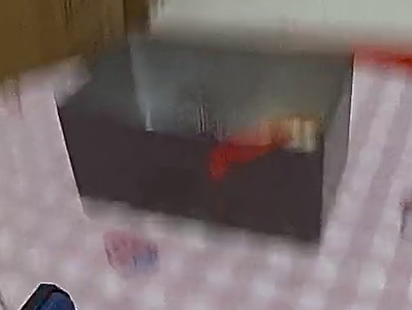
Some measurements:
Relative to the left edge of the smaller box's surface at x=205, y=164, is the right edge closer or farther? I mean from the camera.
closer

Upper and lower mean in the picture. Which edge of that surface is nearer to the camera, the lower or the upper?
upper

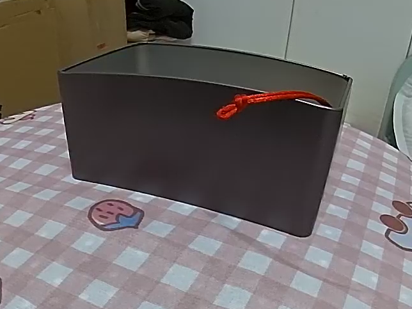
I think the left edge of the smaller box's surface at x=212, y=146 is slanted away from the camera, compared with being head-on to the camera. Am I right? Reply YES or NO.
YES

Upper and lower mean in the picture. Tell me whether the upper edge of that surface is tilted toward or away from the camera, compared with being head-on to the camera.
toward

